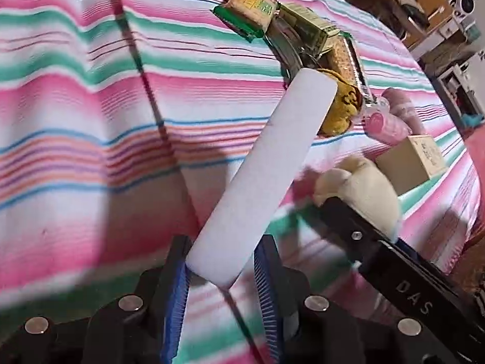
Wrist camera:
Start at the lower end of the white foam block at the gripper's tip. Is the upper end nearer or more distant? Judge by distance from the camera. more distant
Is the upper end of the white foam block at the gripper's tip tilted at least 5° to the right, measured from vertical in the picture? yes
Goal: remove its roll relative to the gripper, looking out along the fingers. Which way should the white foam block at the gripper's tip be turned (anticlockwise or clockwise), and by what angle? turn it 32° anticlockwise
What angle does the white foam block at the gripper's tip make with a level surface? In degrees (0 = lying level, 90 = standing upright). 33°
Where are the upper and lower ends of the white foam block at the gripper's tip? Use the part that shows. (323, 73) and (205, 279)
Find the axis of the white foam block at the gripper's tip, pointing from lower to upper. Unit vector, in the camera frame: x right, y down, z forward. [0.50, -0.86, 0.09]
